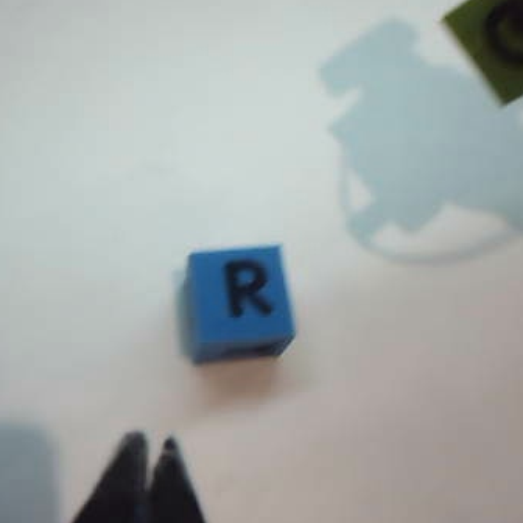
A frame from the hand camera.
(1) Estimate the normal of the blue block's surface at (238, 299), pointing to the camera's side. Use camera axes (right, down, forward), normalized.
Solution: (0.13, -0.38, -0.92)
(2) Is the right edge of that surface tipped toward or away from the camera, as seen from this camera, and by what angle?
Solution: 6 degrees away from the camera.
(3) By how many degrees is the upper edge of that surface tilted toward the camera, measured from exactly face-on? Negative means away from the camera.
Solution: -19
